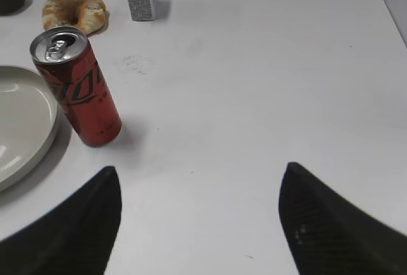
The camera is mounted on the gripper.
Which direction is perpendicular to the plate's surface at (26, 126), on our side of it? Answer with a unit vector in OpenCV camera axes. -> [-0.10, -0.49, -0.86]
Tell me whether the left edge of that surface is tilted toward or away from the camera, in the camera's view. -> away from the camera
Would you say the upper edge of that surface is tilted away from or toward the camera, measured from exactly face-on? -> away from the camera
